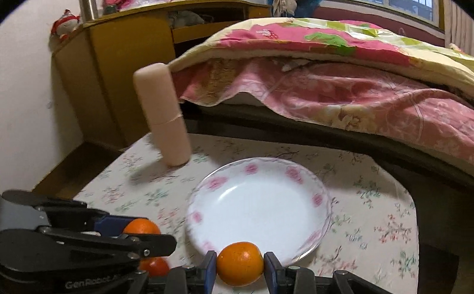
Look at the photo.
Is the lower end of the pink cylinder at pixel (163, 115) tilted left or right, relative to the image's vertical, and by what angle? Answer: 16 degrees right
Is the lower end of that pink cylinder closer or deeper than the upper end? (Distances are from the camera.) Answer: deeper
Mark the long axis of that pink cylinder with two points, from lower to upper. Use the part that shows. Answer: (179, 166) and (149, 65)
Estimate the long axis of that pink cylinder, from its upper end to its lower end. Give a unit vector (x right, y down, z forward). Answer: [0.10, 0.83, 0.55]
